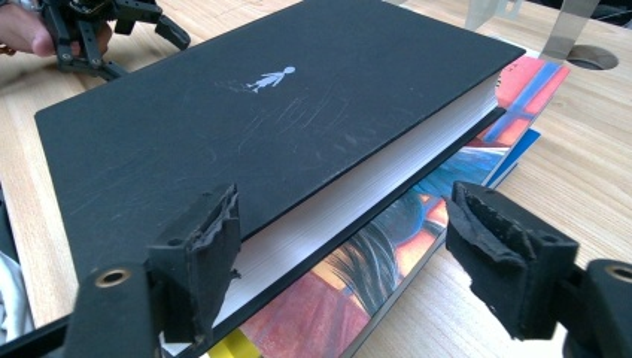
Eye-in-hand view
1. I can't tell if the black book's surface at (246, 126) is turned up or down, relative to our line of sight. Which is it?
up
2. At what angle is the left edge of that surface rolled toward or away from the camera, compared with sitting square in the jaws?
5 degrees away from the camera
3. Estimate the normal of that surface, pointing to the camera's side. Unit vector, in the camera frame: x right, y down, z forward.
x=-0.07, y=-0.63, z=-0.77
